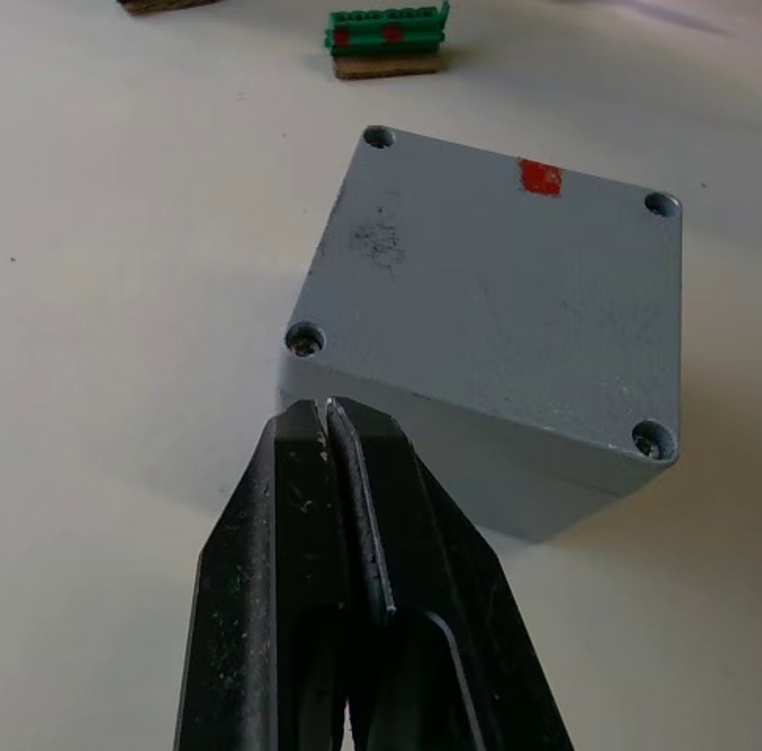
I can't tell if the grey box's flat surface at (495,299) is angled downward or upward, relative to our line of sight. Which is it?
Upward
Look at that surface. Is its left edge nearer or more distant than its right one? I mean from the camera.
Nearer
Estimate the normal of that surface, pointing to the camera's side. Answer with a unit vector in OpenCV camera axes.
x=0.16, y=-0.50, z=-0.85
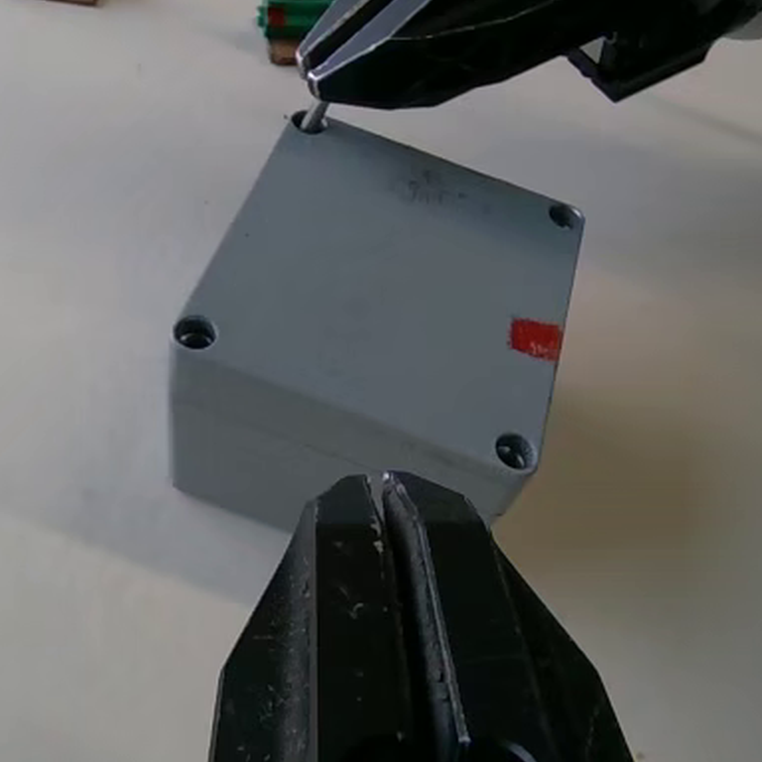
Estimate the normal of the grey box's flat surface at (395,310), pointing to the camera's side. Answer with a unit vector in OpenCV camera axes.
x=0.27, y=-0.53, z=-0.81
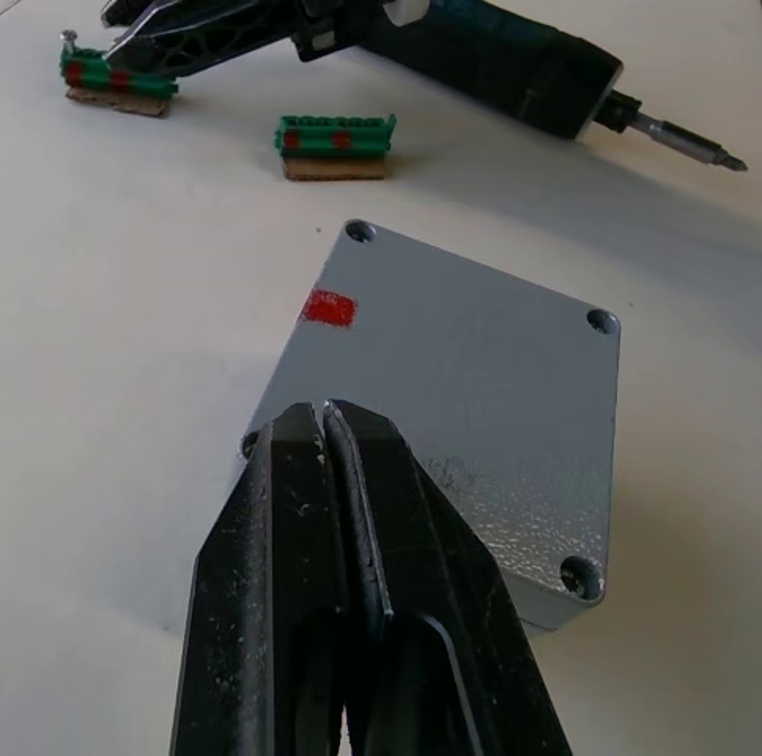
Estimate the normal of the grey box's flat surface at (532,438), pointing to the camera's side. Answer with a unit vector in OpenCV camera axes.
x=0.44, y=-0.47, z=-0.76
